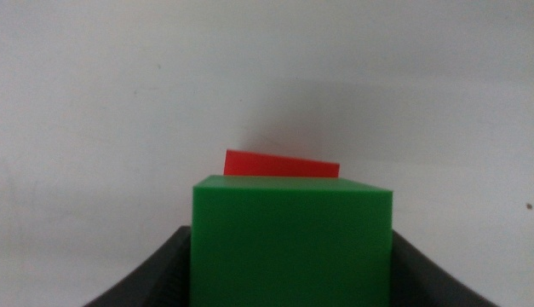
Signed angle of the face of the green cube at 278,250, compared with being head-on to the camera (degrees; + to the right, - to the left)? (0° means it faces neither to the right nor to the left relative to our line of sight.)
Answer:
6
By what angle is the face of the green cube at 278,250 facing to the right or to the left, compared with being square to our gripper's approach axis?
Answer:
4 degrees right
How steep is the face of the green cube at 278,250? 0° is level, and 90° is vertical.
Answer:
4 degrees
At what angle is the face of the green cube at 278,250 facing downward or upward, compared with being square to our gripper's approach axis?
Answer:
26 degrees up
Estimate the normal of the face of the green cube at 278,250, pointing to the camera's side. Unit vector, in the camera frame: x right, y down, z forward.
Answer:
(0.08, -0.10, -0.99)
